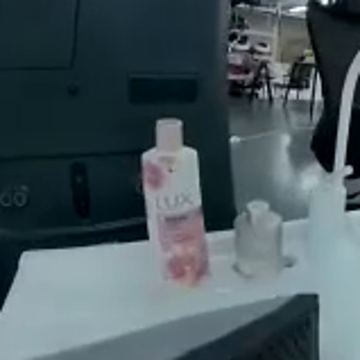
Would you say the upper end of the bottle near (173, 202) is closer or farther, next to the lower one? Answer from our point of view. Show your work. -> Ends: upper (166, 118); lower (188, 285)
Axis, lower to upper (right, down, forward): [-0.09, -0.95, -0.30]
Result: closer
